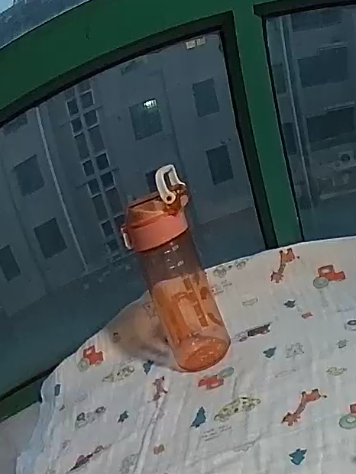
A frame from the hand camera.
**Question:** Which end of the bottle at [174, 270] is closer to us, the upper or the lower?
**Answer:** Upper

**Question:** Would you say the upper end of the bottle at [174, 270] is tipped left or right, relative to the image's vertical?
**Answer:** Left

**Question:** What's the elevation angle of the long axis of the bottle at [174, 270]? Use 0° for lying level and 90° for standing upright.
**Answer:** 87 deg

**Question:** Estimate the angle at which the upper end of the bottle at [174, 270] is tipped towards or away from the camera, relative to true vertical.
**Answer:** 0 deg

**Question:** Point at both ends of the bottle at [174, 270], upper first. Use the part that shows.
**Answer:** [147, 171] and [208, 367]

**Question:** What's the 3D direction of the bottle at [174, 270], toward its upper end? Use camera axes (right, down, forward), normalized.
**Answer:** x=-0.31, y=-0.93, z=-0.22

